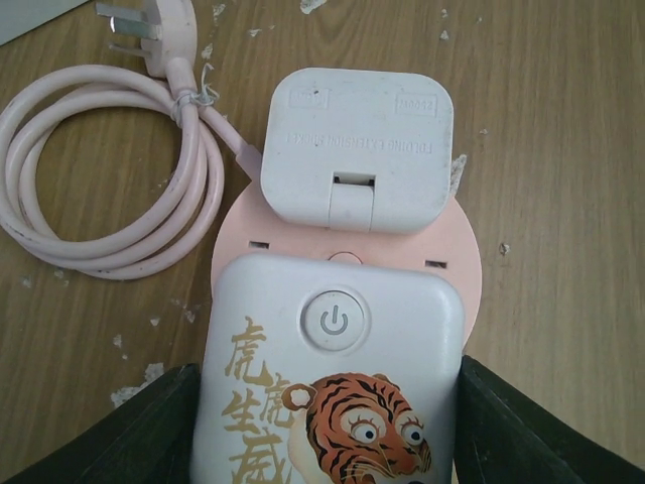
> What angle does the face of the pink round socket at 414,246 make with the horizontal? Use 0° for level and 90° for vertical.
1 deg
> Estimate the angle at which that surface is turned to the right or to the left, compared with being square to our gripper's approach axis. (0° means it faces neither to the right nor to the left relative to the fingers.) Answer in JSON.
{"direction": "none", "degrees": 0}
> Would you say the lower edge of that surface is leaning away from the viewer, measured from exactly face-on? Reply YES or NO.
NO
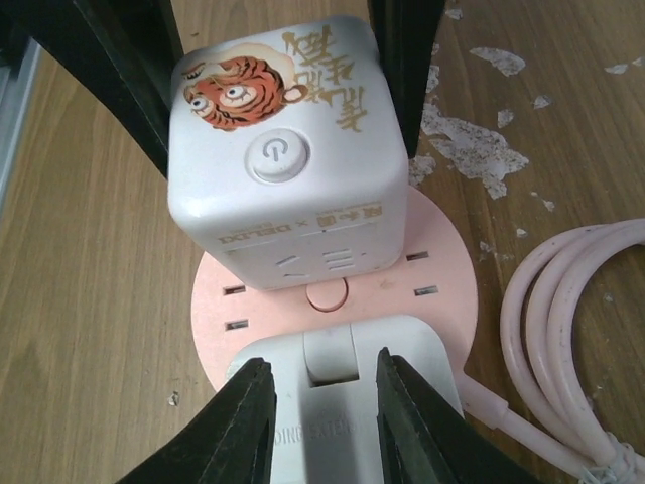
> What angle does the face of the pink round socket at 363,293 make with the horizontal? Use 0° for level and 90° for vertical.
2 deg
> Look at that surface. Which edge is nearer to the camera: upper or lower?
Lower
